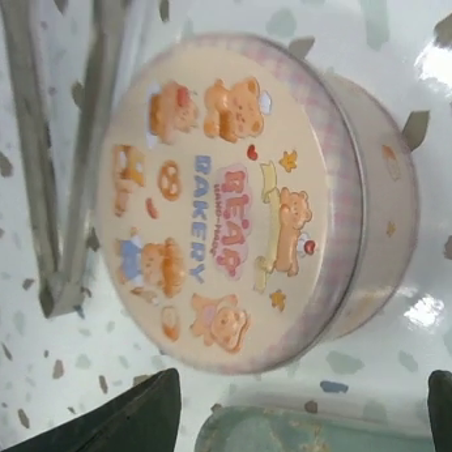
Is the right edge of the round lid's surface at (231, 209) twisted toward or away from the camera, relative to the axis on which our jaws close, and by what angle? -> 32 deg toward
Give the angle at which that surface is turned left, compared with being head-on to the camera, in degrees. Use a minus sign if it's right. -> 40
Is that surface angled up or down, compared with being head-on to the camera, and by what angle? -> 0 deg
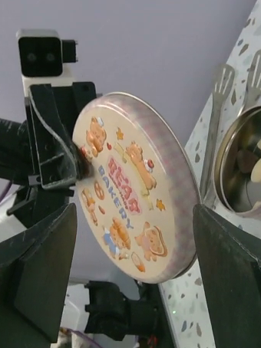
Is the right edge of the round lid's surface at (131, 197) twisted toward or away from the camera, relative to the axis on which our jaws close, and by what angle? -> 52 deg toward
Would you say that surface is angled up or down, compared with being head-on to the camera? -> Down
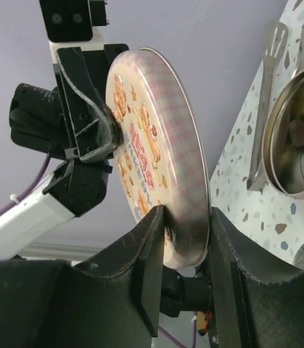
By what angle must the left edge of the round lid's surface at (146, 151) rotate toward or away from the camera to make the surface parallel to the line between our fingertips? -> Turn it 62 deg toward the camera
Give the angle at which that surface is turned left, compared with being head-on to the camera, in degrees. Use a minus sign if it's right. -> 72
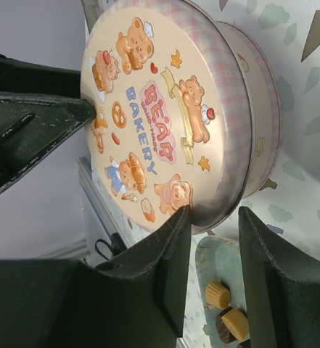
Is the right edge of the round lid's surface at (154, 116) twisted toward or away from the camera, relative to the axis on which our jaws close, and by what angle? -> 40 deg toward
